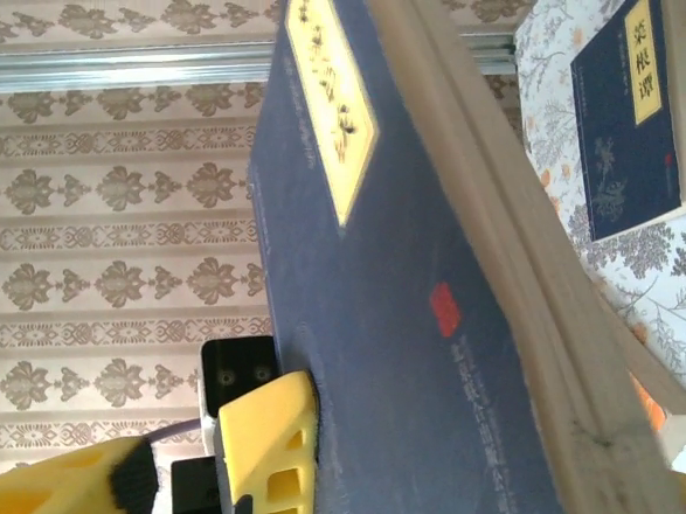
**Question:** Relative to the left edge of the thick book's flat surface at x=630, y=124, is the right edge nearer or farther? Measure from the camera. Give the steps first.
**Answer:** Normal (right, down, forward): x=-1.00, y=0.02, z=0.02
Result: nearer

